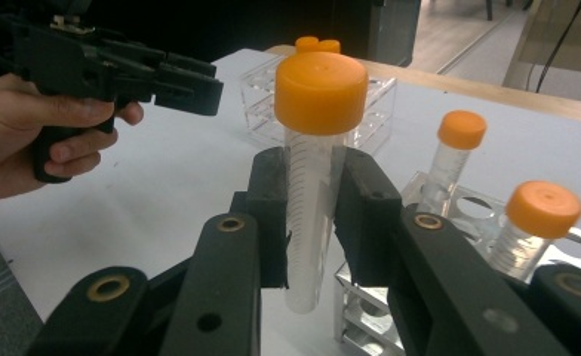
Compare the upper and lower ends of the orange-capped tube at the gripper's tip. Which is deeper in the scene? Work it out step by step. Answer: Ends: lower column 301, row 312; upper column 321, row 52
Axis, upper to lower (right, down, forward): [-0.01, 0.71, 0.70]
Result: lower
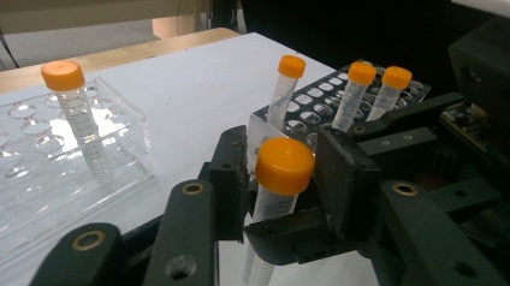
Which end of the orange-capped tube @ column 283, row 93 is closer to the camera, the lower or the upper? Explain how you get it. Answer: Ends: upper column 295, row 56; lower column 271, row 128
Axis, lower to upper (right, down, forward): [0.22, -0.74, -0.64]
Result: upper
